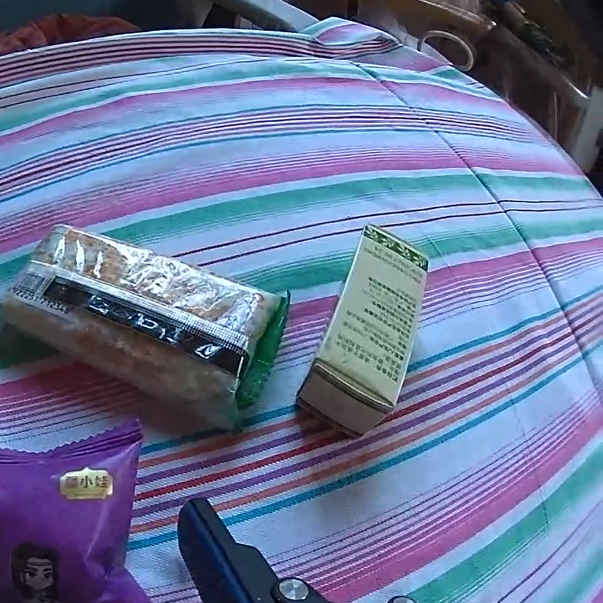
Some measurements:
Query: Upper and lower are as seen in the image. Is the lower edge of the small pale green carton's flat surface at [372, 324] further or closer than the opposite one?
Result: closer
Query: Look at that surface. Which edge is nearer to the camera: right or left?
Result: left
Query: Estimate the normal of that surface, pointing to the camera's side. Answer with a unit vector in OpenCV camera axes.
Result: [0.24, -0.57, -0.79]
